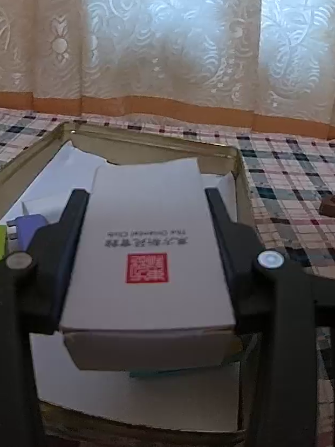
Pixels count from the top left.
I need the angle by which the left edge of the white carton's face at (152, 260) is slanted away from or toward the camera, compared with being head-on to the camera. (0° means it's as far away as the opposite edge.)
3 degrees away
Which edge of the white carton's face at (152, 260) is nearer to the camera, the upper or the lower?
lower
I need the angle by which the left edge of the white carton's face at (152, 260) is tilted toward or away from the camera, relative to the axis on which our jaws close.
4 degrees away
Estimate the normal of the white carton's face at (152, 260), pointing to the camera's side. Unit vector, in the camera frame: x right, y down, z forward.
[-0.02, -0.75, -0.66]
